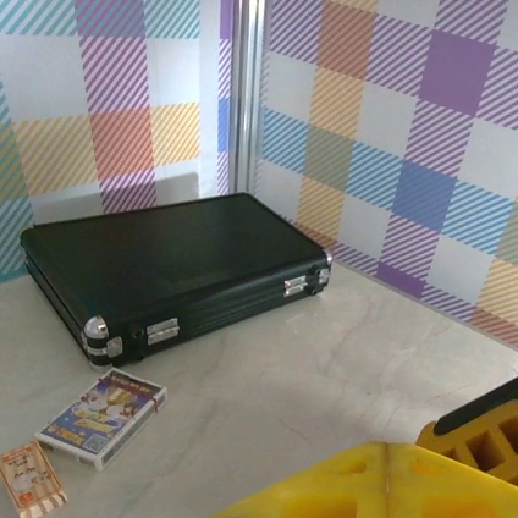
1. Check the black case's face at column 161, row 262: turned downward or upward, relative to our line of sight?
up
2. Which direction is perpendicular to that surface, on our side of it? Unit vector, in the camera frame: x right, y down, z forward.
(0.09, -0.85, -0.53)
